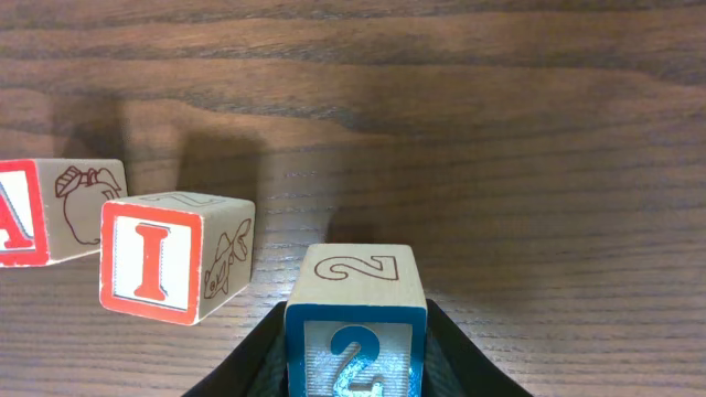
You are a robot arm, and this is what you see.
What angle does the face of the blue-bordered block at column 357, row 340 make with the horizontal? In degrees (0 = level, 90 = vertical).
10°
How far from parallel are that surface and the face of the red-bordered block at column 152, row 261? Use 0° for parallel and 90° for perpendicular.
9°
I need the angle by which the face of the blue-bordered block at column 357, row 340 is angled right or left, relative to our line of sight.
left by 1°
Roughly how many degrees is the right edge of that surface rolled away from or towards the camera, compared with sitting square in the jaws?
towards the camera by 2°
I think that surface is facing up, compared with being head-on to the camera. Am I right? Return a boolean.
false
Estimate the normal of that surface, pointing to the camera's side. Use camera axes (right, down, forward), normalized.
(-0.03, 0.18, -0.98)
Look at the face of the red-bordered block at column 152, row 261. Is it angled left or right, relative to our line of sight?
left
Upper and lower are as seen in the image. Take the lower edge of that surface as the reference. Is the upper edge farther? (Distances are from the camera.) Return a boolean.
false
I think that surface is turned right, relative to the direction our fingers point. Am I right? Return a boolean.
false
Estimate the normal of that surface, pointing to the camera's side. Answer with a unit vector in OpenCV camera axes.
(-0.16, 0.09, -0.98)
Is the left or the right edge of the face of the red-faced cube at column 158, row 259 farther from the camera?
the left edge
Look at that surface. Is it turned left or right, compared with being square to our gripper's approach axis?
left
